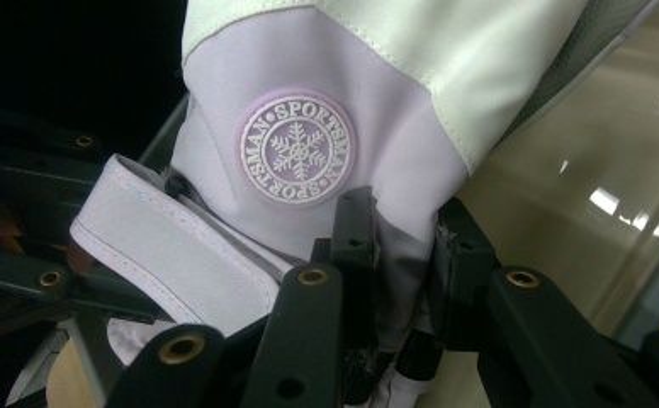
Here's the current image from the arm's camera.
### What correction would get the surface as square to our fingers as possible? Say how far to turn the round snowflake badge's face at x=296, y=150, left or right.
0 degrees.

